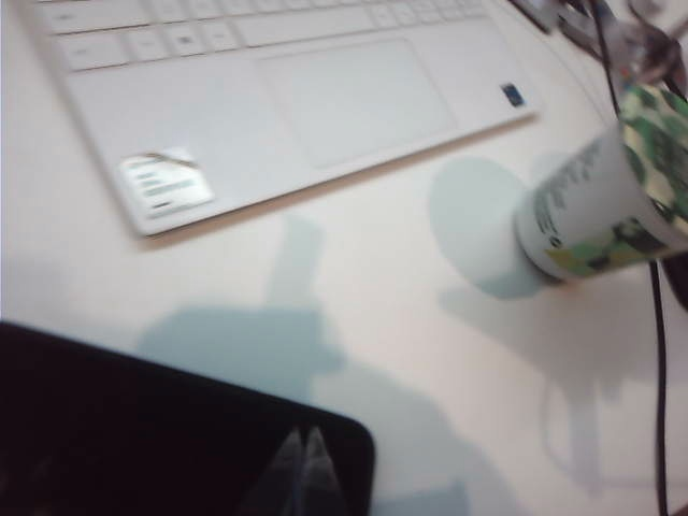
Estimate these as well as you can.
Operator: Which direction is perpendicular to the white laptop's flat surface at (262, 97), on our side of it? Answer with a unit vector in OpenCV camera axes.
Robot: (0.40, -0.34, -0.85)
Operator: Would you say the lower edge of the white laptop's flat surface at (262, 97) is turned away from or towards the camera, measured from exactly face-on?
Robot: Towards the camera.
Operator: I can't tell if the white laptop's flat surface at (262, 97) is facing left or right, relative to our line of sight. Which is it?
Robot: Right.
